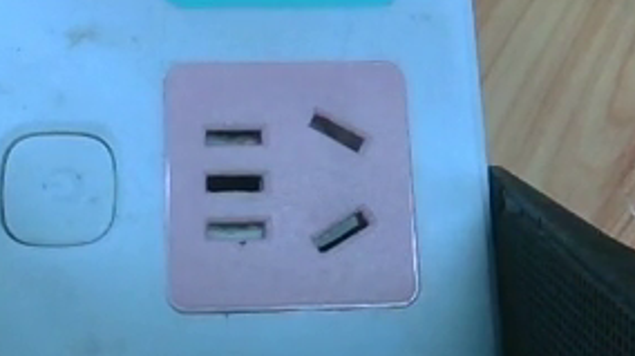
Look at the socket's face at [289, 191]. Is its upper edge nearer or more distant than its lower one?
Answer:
more distant
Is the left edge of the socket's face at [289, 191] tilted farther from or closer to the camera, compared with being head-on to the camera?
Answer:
closer to the camera
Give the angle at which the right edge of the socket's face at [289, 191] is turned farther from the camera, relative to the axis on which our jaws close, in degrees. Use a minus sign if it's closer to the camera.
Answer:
5
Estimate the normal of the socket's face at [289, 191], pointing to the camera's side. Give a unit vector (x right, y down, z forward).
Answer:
x=0.17, y=-0.16, z=-0.97
